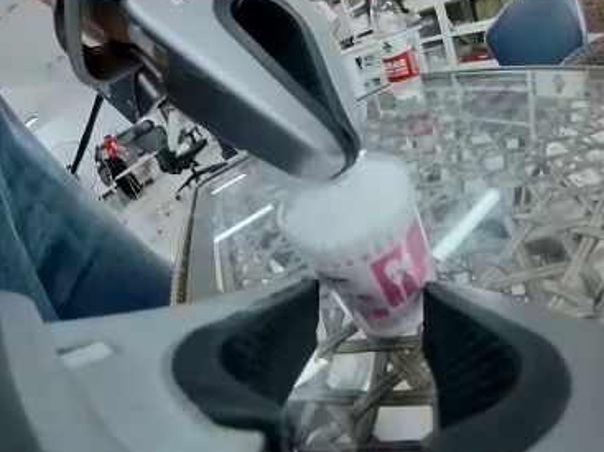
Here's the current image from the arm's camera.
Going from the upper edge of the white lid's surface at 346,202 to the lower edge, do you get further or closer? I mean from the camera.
closer
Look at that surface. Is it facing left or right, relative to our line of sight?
left
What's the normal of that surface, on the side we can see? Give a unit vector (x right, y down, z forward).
[-0.44, -0.61, -0.66]
